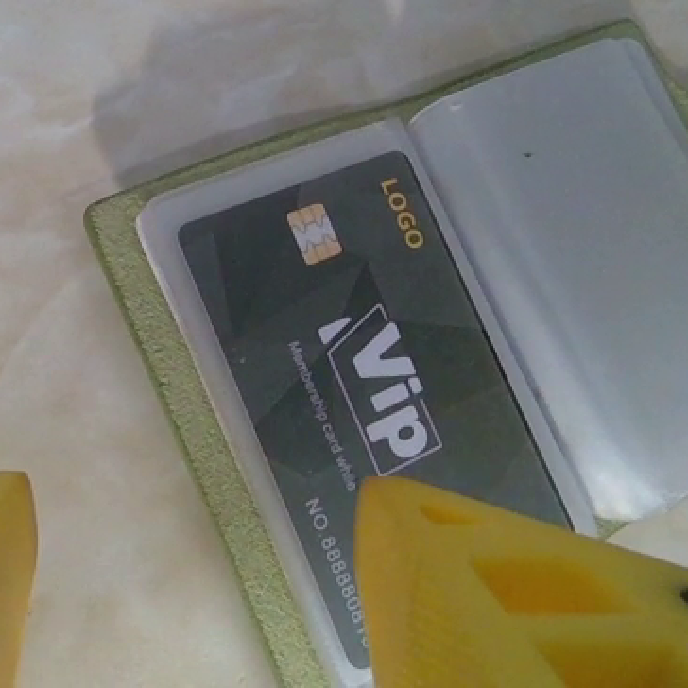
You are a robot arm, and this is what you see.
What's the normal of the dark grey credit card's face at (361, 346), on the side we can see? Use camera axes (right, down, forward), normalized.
[0.41, -0.10, -0.91]
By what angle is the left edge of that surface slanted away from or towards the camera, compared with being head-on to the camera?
towards by 26°
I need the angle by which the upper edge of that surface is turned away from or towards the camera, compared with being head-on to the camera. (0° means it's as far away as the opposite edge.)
away by 6°
